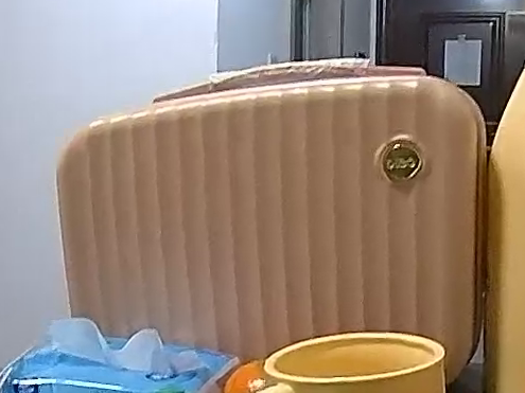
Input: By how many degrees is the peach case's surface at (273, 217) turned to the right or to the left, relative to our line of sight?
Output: To the left by 16 degrees.
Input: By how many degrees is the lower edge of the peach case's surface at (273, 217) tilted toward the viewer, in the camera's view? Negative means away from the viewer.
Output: -5
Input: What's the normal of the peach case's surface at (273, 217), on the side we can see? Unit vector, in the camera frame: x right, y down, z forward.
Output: x=-0.30, y=0.06, z=-0.95
